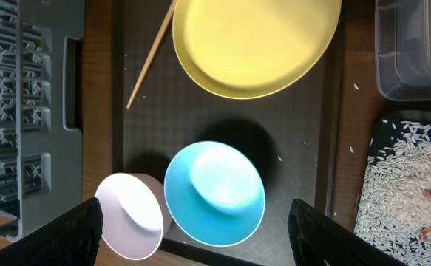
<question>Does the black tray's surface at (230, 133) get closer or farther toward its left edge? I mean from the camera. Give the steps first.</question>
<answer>Normal (right, down, forward): [-0.33, 0.07, -0.94]
Result: farther</answer>
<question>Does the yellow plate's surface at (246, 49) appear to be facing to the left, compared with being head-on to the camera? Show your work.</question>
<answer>Normal (right, down, forward): [-0.33, 0.07, -0.94]
Result: yes</answer>
